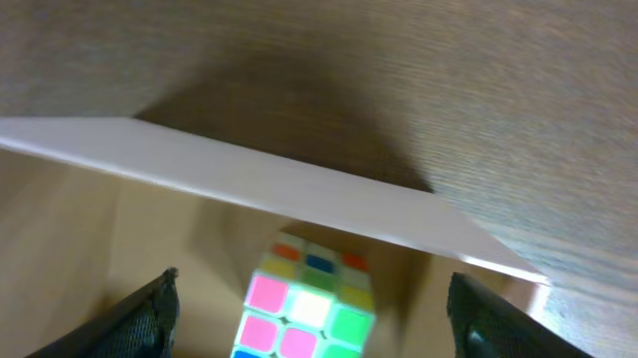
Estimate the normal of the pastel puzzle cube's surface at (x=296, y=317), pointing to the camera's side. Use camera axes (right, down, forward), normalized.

x=-0.03, y=0.14, z=-0.99

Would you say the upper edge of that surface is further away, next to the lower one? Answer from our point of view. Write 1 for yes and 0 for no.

0

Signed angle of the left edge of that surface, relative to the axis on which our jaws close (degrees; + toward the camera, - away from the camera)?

-4

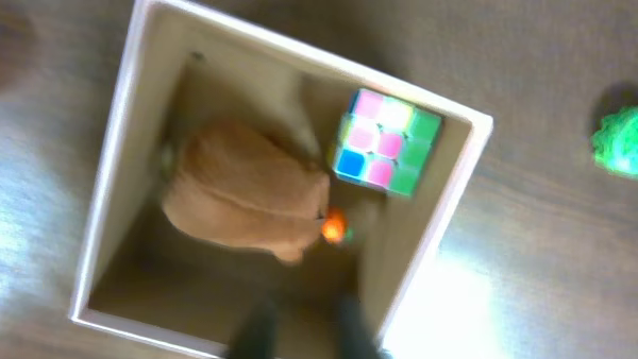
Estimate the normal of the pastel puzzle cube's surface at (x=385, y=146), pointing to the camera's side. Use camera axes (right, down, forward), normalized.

x=0.08, y=0.28, z=-0.96

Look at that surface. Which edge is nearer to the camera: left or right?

the left edge

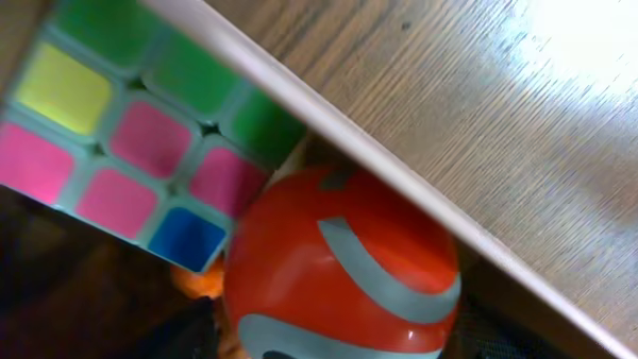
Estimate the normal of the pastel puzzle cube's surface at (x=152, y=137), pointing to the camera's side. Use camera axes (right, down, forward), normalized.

x=0.07, y=0.33, z=-0.94

